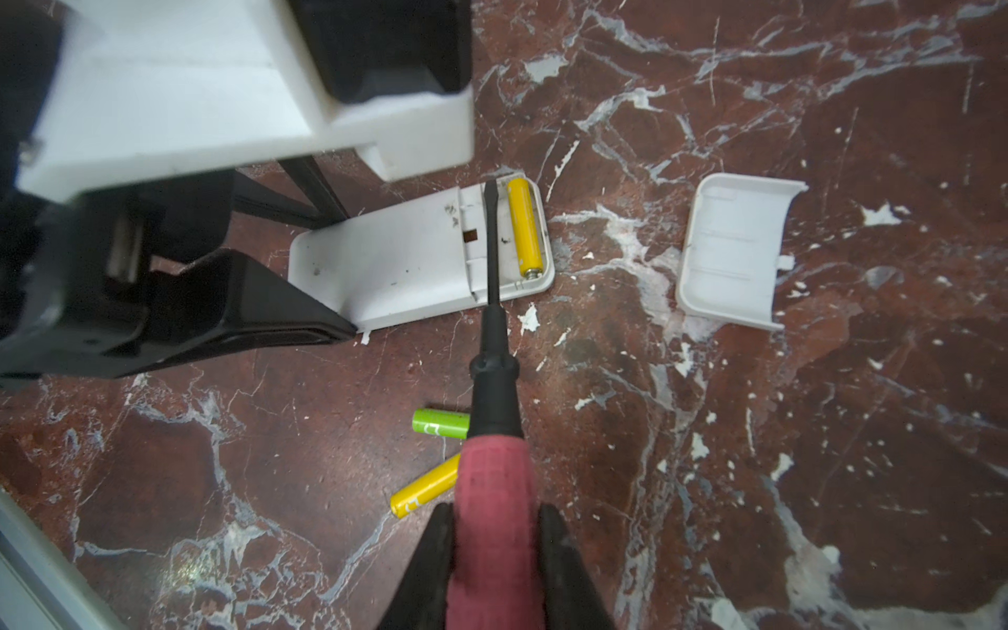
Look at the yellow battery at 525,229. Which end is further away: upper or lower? Upper
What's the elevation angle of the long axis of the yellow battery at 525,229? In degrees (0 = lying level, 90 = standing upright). 1°
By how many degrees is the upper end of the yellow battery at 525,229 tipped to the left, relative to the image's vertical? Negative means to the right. 8
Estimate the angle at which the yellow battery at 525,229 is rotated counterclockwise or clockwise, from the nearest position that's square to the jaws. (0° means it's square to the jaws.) 8° CCW
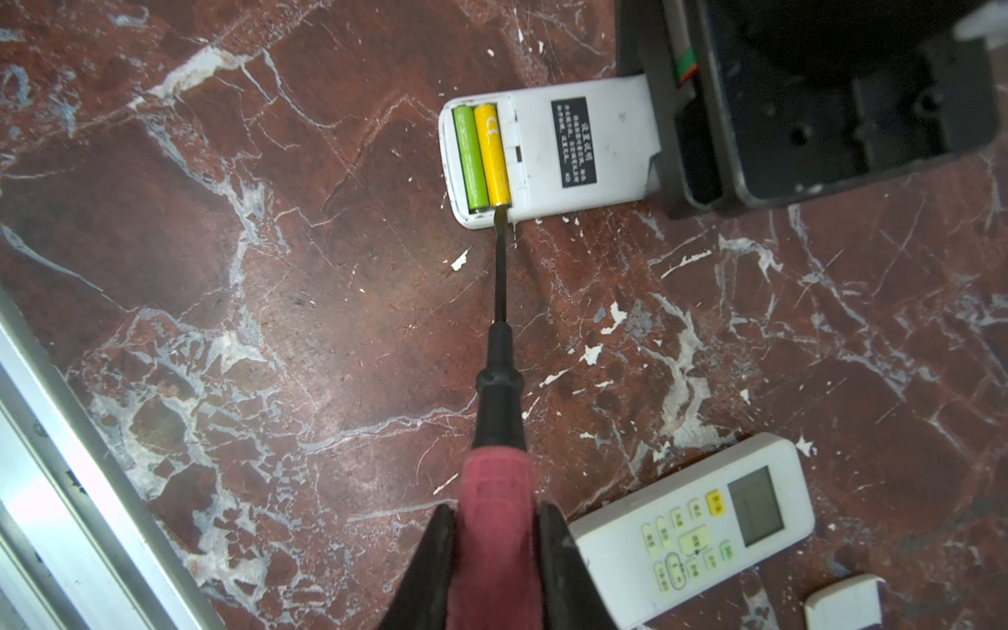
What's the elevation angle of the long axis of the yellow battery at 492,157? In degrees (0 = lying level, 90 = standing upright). 1°
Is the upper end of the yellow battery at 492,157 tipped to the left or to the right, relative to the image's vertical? Left
